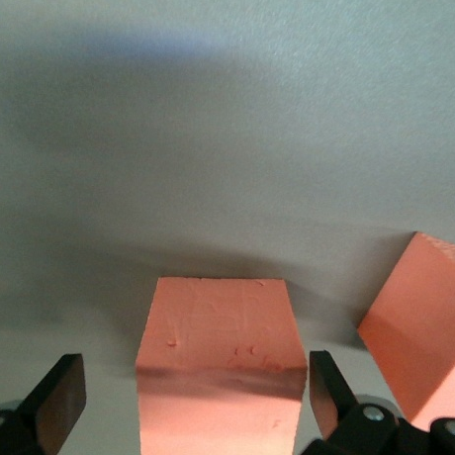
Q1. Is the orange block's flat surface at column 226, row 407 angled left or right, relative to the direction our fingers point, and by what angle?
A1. right by 1 deg

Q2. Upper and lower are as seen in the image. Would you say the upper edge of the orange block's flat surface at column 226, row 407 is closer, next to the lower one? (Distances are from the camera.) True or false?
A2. true

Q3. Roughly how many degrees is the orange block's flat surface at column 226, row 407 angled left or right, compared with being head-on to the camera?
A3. right by 3 deg

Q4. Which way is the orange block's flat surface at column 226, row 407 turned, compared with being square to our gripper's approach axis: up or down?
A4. down

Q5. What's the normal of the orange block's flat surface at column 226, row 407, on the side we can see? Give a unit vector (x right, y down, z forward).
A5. [0.04, 0.40, -0.92]

